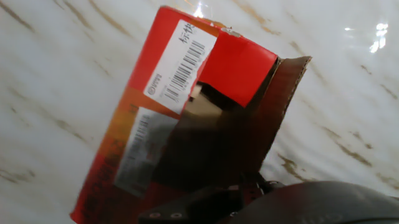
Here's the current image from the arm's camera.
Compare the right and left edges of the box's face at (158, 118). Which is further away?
Left.
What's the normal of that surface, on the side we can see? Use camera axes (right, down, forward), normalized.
x=-0.18, y=-0.01, z=-0.98
